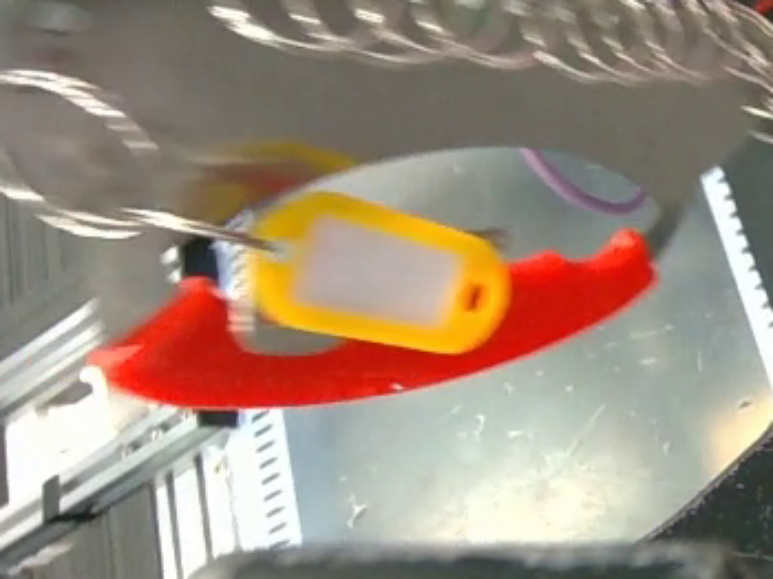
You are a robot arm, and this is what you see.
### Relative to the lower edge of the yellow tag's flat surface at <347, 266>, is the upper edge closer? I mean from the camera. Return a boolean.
true

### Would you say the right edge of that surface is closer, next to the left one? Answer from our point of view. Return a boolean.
false

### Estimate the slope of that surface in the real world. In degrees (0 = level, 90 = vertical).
81°

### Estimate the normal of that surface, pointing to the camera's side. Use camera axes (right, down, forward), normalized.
x=0.47, y=0.27, z=-0.84

